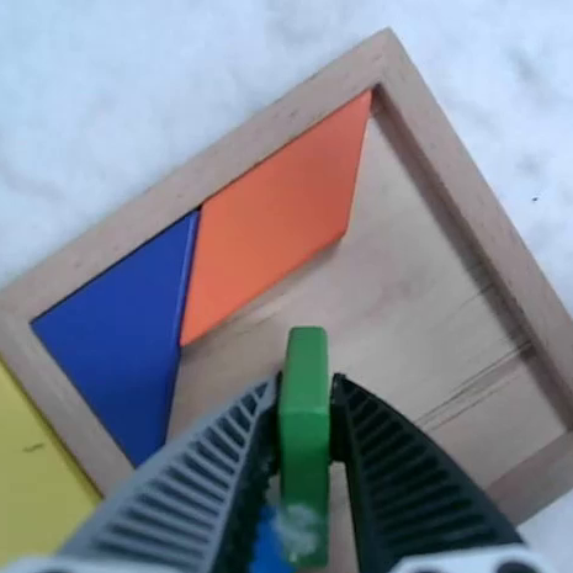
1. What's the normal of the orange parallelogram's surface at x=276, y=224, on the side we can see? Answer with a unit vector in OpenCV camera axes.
(-0.01, 0.03, -1.00)
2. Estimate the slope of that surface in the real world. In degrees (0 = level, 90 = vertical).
0°
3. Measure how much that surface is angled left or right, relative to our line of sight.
left by 1°
